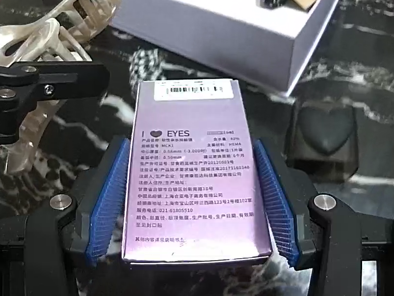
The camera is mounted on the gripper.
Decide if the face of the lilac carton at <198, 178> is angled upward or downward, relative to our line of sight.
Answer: upward
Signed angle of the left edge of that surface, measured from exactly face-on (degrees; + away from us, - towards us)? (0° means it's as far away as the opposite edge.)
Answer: -1
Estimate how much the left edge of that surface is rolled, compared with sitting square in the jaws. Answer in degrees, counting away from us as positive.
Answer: 0
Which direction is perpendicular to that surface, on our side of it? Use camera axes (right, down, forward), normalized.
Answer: (0.01, -0.57, -0.82)
